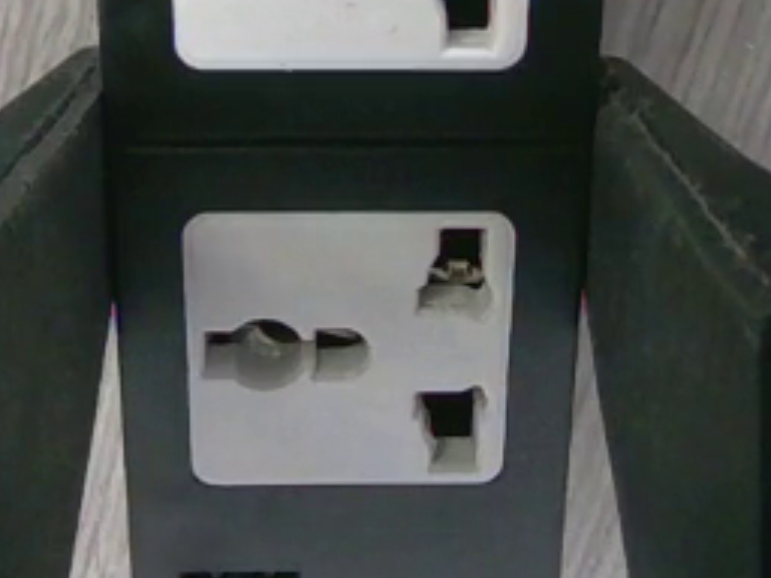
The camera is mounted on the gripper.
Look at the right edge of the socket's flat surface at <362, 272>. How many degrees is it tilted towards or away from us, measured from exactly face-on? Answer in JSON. {"direction": "away", "degrees": 2}
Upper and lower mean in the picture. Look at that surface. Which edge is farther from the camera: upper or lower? the lower edge
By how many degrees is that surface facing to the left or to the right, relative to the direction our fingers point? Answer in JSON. {"direction": "right", "degrees": 2}
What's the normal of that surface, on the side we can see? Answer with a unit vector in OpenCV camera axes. (0.04, 0.56, -0.83)
